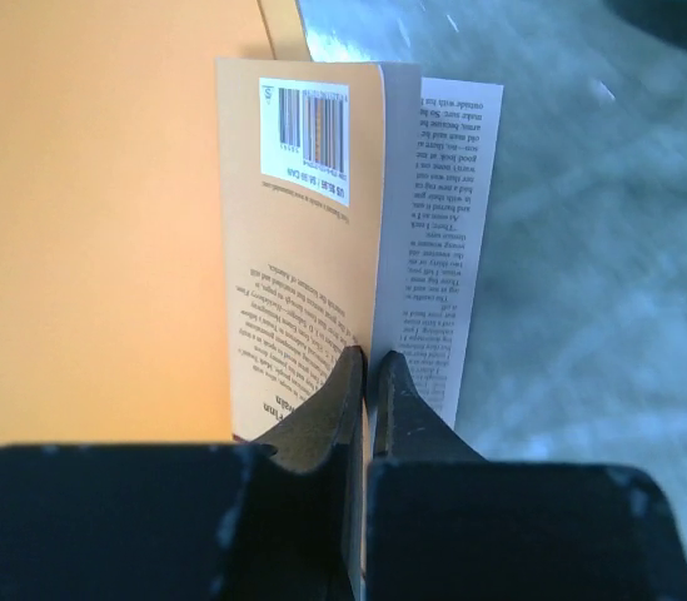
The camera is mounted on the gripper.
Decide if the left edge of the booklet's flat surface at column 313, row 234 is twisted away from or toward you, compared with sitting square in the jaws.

away

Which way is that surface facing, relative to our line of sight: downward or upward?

down

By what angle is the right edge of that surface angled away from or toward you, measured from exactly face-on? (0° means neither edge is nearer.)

toward by 56°

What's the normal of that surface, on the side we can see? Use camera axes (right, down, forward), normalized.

[-0.79, 0.19, -0.59]

